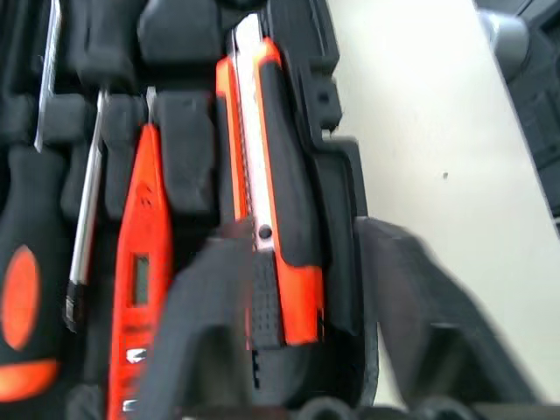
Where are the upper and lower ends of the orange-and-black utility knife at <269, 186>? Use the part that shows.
<234, 17> and <302, 344>
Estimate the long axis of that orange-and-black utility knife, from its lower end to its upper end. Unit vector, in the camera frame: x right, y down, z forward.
[-0.19, -0.91, 0.37]
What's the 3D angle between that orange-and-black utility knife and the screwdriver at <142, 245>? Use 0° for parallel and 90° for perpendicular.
9°
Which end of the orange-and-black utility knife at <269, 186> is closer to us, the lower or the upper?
the lower end
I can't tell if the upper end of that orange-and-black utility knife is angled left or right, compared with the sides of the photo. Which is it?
left
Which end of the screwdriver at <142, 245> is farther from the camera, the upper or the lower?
the upper end
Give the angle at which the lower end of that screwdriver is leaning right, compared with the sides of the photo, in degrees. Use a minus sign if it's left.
-5
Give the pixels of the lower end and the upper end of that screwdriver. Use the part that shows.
<128, 418> and <157, 88>
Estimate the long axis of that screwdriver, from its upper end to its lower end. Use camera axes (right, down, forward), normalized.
[0.04, 0.94, -0.33]
